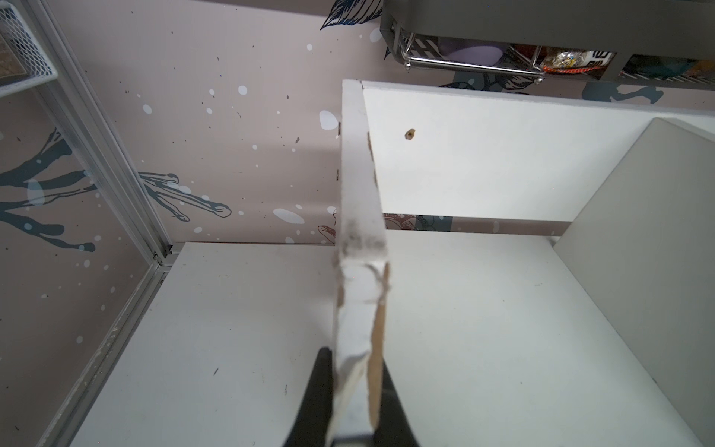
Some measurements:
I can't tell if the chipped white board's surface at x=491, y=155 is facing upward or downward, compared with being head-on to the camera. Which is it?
Downward.
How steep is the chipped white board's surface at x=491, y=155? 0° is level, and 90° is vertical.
89 degrees.
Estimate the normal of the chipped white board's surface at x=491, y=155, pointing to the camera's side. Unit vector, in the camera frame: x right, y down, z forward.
x=0.06, y=0.67, z=-0.74
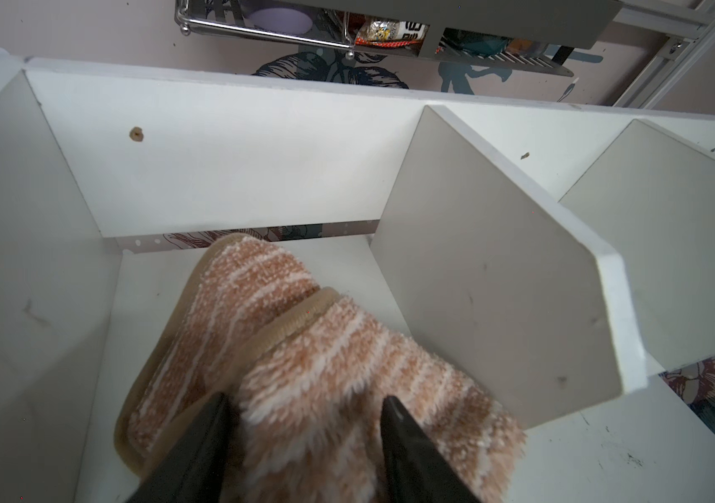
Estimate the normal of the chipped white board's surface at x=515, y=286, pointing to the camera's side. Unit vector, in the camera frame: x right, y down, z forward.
x=-0.90, y=0.10, z=-0.42
